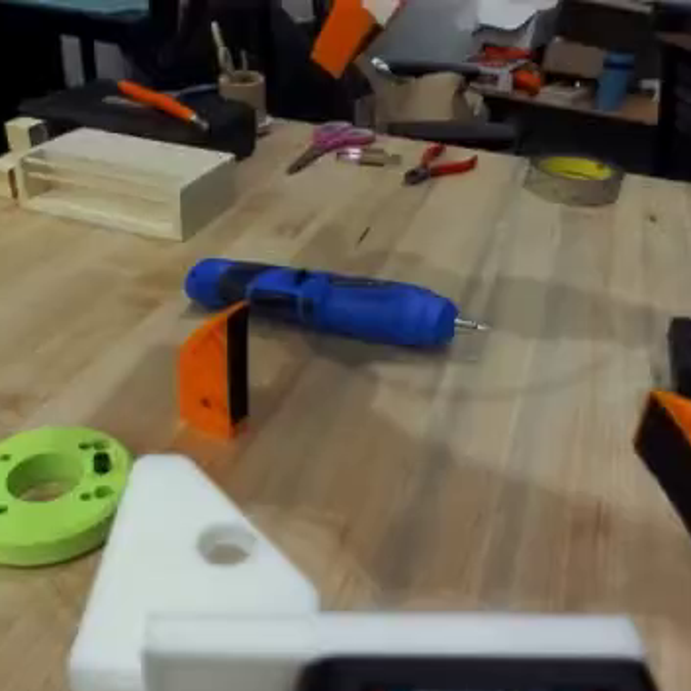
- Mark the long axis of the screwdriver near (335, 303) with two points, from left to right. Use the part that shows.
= (186, 273) and (485, 334)
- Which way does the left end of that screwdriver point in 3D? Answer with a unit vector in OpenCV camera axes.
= x=-0.95, y=-0.21, z=0.22
